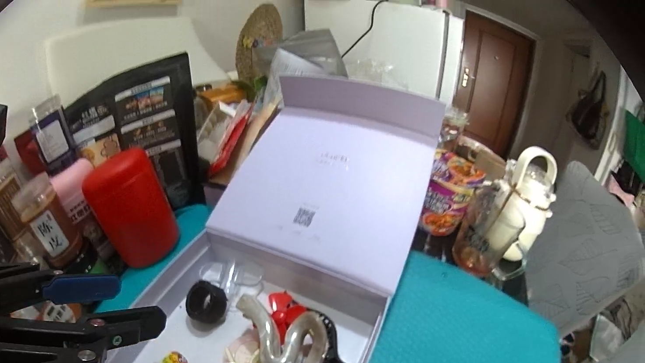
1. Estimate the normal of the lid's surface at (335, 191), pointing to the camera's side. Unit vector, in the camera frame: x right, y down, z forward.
(-0.12, -0.61, -0.79)
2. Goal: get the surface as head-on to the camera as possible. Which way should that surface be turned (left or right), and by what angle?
turn it right by 5°
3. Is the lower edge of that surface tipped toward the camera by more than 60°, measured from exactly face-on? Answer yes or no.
no
